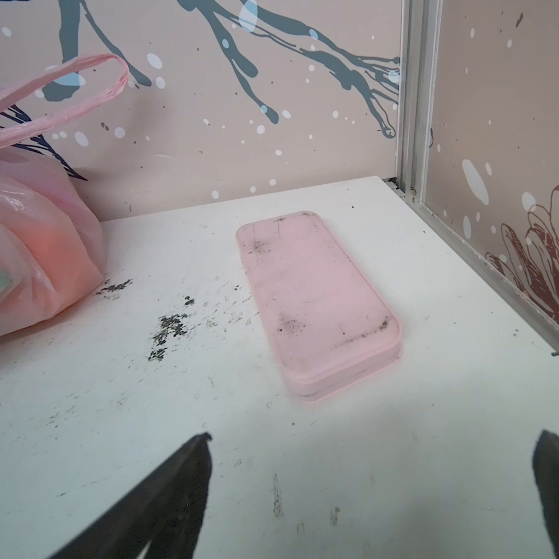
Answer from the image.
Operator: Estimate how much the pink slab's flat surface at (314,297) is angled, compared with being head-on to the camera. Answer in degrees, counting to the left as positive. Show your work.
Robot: Normal (right, down, forward): [-0.16, -0.77, -0.61]
Result: 9
